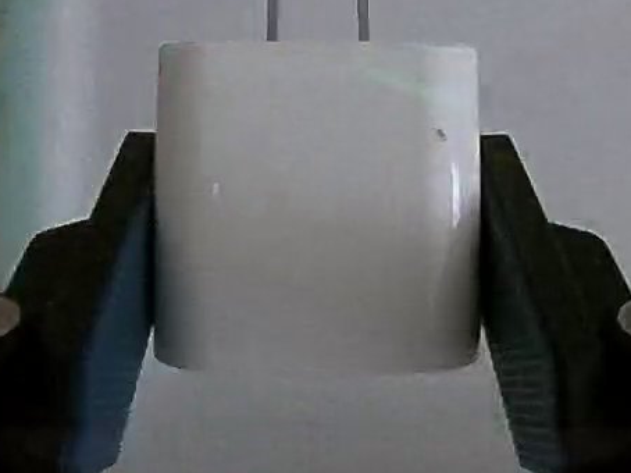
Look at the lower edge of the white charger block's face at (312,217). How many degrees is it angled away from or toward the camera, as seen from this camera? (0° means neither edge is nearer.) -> away by 4 degrees
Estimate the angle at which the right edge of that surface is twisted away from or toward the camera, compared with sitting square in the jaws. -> toward by 1 degree
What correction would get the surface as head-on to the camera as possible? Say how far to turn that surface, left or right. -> 0 degrees
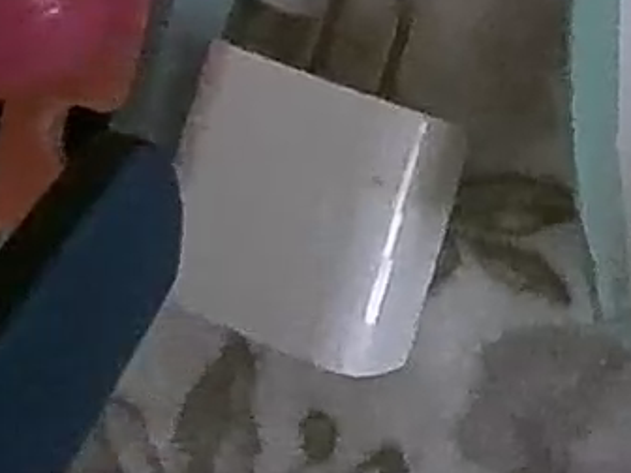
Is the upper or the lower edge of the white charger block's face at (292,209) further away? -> lower
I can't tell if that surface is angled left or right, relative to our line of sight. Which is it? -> left
